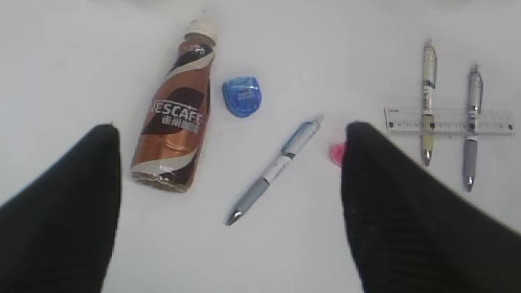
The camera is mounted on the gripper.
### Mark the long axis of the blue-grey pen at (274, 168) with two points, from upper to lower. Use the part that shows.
(320, 114) and (227, 225)

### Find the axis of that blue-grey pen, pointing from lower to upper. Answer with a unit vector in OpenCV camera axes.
x=0.64, y=-0.71, z=0.30

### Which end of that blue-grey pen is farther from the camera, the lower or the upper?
the upper end

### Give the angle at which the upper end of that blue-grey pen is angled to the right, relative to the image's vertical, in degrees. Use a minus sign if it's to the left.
40

